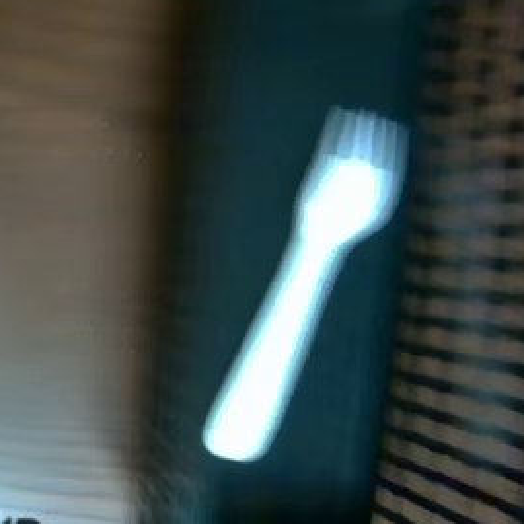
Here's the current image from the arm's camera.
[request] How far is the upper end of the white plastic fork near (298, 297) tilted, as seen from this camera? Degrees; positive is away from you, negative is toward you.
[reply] 5
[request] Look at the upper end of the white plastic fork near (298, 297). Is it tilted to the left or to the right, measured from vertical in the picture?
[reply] right
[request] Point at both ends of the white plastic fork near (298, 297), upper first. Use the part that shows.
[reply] (384, 116) and (222, 457)
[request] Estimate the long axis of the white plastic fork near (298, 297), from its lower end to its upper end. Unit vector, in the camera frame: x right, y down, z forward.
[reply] (0.37, -0.92, 0.11)
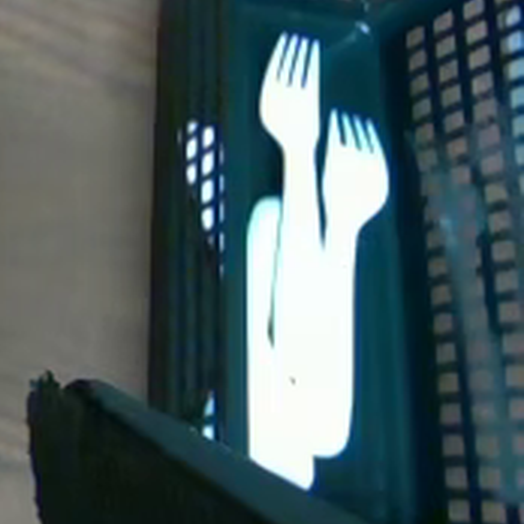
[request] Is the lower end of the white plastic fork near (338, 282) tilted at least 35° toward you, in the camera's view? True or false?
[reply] false
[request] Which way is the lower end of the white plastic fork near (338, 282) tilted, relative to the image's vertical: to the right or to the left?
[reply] left
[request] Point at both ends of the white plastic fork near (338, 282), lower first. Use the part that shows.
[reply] (314, 454) and (362, 114)
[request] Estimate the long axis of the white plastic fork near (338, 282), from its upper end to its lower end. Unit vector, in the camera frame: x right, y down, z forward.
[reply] (-0.17, 0.92, -0.34)
